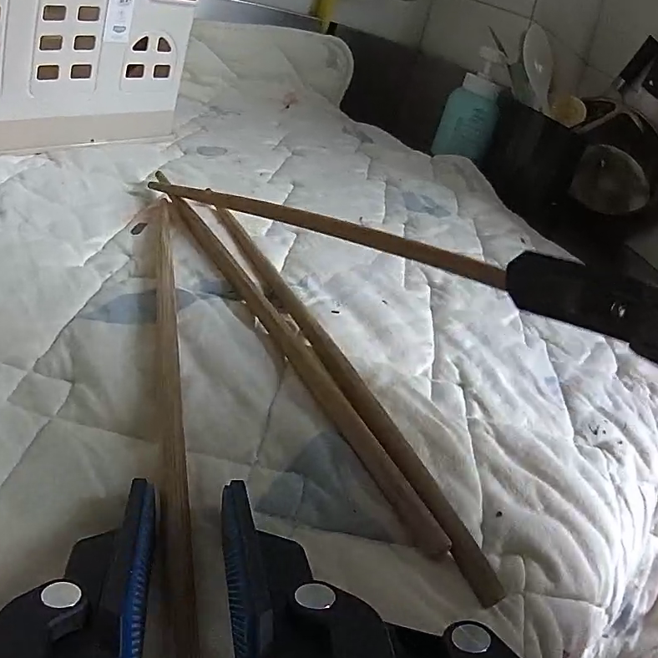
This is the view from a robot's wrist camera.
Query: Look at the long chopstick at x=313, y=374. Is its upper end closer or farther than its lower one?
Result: farther
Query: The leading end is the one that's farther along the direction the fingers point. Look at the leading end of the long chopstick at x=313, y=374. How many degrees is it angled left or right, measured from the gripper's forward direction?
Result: left by 25 deg
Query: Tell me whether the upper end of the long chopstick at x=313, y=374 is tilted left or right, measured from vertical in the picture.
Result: left
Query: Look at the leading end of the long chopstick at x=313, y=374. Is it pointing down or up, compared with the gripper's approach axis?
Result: up
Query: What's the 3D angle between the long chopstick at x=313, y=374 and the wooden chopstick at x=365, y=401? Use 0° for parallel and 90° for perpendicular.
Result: 3 deg
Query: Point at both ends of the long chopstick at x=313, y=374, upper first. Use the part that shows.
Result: x=173, y=199 and x=442, y=555
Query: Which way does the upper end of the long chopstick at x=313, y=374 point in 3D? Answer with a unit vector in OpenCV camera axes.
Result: (-0.54, -0.62, 0.57)
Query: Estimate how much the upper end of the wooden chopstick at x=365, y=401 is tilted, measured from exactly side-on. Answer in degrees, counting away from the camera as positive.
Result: 37
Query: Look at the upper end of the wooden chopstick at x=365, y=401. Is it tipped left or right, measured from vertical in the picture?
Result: left
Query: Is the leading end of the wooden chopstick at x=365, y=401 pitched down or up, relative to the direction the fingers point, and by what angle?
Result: up by 29 deg
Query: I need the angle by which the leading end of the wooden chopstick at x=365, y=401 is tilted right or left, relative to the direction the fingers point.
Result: left by 21 deg
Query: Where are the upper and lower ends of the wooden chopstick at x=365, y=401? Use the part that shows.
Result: x=215, y=210 and x=497, y=602
